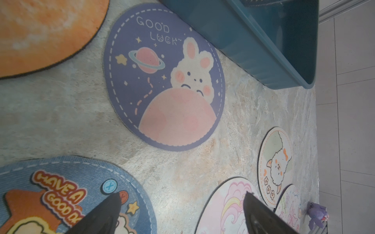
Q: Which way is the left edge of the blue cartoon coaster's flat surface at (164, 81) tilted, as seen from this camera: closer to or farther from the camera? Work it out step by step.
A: Normal (right, down, forward): [0.55, -0.03, -0.83]
Result: closer
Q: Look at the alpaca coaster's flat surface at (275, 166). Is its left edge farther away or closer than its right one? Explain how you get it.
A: Normal (right, down, forward): [0.55, -0.03, -0.84]
Result: closer
